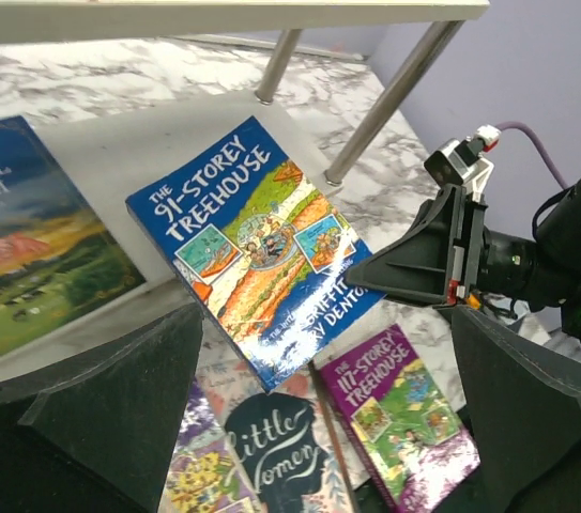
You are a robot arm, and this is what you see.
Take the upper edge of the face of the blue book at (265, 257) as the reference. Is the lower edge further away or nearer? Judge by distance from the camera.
Nearer
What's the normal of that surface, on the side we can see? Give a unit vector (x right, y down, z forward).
(0.02, -0.33, -0.95)
